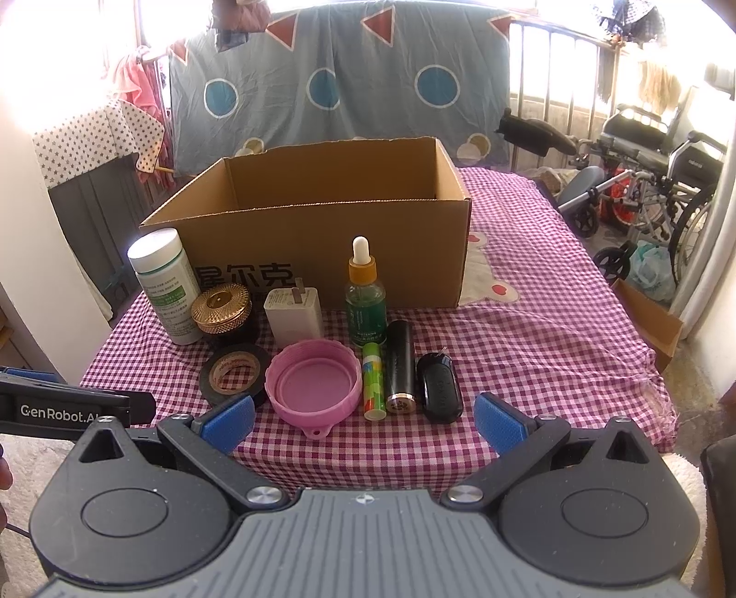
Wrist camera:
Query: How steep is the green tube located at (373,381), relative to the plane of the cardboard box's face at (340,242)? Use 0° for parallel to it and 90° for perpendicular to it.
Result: 85 degrees.
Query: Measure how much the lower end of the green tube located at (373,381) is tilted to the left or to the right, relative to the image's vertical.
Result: 2 degrees to the right.
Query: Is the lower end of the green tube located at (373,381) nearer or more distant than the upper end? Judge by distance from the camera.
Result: Nearer.
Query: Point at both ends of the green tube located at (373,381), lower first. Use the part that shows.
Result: (375,421) and (372,342)
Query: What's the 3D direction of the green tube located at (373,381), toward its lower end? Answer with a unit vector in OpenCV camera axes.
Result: [0.02, 0.63, -0.77]
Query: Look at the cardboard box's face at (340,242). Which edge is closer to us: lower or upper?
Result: The upper edge.
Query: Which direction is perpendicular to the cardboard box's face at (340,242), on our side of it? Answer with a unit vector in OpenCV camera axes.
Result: [-0.06, 0.65, -0.76]
